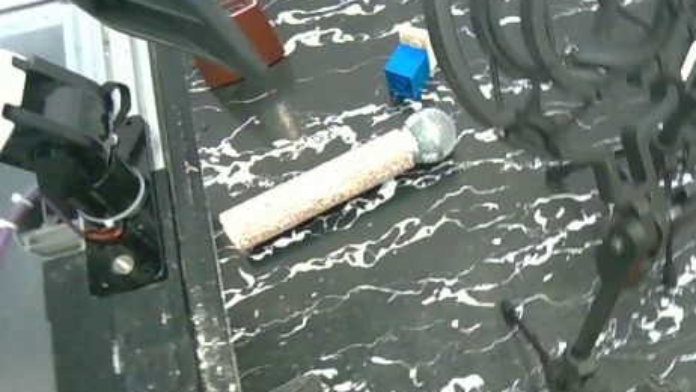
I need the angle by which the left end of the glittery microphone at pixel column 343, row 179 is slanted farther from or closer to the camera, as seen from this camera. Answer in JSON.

{"direction": "closer", "degrees": 2}

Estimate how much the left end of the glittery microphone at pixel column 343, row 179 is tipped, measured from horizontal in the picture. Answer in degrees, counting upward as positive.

-27

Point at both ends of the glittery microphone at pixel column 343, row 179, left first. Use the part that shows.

column 228, row 237 and column 454, row 124

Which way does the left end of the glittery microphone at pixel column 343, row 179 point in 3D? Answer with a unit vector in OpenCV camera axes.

[-0.89, 0.46, -0.02]

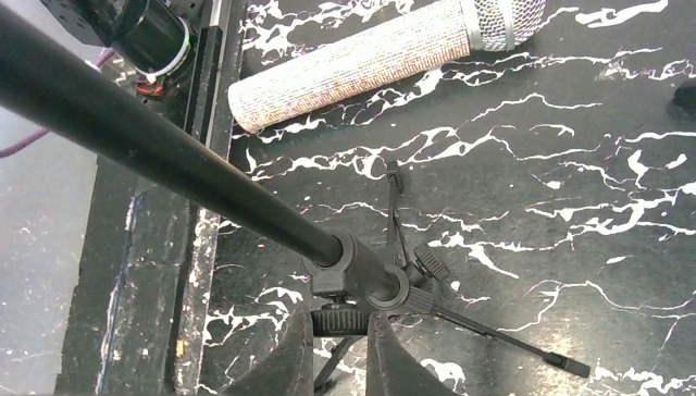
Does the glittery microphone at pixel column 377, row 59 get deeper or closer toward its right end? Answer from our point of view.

closer

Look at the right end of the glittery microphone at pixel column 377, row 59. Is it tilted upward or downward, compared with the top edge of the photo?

up

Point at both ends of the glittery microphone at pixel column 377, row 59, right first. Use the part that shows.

column 544, row 4 and column 231, row 109

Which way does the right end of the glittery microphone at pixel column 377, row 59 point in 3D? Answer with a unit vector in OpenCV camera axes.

[0.93, -0.21, -0.30]

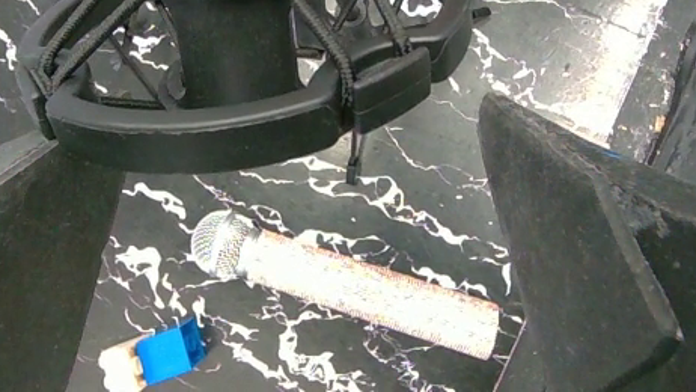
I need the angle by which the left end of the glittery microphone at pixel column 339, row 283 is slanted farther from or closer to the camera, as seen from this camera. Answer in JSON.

{"direction": "farther", "degrees": 2}

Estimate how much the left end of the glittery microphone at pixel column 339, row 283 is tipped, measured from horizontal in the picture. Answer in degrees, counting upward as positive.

18

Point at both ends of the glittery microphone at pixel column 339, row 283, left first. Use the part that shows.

column 193, row 234 and column 496, row 335

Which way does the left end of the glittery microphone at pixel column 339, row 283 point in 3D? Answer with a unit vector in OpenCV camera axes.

[-0.96, -0.28, 0.06]

